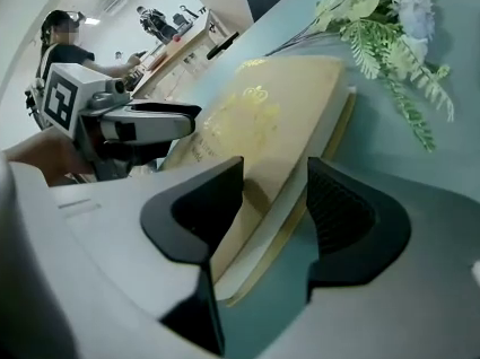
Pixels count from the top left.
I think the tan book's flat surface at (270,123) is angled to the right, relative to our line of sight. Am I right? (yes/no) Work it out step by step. Normal (right, down, forward): [-0.64, -0.23, -0.73]
Result: no
